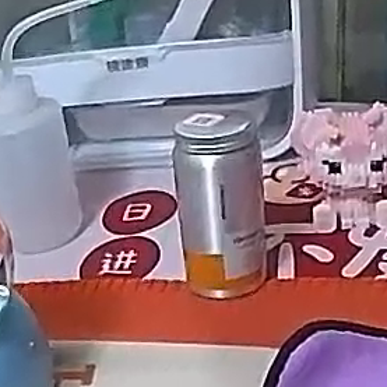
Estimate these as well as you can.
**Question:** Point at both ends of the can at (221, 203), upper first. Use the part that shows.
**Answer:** (212, 110) and (232, 298)

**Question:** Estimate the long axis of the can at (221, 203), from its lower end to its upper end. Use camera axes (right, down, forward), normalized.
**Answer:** (-0.13, -0.92, -0.38)

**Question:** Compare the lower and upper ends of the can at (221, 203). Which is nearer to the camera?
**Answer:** The upper end.

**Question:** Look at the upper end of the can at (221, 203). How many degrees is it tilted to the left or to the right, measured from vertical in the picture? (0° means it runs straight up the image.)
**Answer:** 6° to the left.

